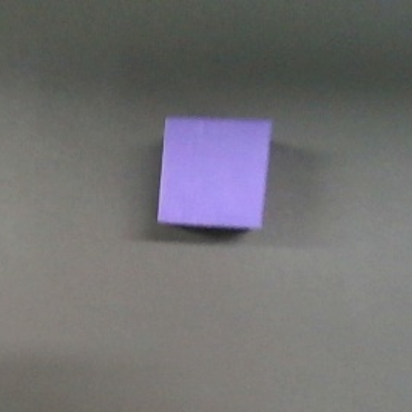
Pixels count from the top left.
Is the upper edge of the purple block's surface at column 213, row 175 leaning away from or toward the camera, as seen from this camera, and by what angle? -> 4° away from the camera.
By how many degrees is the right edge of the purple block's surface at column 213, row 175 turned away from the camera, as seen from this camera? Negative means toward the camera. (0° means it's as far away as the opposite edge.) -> 1
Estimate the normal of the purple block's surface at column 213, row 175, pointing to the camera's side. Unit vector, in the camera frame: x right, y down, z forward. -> (0.00, -0.02, -1.00)
